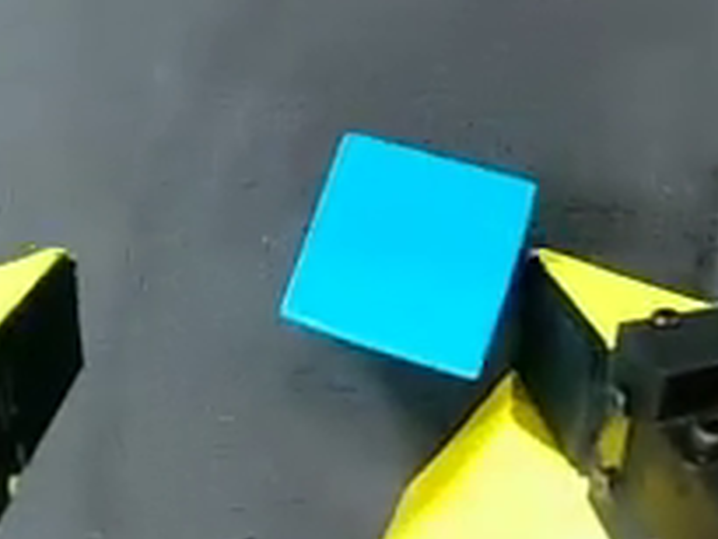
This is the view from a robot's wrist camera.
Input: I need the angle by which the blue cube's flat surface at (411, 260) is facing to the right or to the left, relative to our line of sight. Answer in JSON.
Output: {"direction": "left", "degrees": 2}
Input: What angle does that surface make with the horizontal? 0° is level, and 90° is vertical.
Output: 4°
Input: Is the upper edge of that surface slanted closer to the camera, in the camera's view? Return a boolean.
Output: false
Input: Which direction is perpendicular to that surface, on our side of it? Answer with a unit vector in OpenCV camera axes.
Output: [-0.09, -0.14, -0.99]
